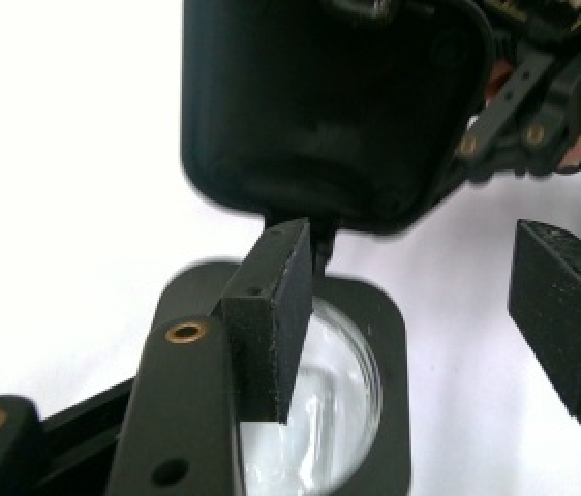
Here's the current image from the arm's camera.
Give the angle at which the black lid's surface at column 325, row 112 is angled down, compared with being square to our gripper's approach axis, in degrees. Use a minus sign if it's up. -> 25
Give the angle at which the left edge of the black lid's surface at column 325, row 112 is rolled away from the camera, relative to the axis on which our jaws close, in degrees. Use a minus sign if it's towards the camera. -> -3
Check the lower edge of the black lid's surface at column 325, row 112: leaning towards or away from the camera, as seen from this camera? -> Away from the camera
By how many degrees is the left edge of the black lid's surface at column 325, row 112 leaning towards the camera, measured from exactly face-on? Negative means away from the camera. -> -1
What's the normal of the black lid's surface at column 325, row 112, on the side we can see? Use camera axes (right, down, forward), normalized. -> [-0.07, 0.68, -0.73]
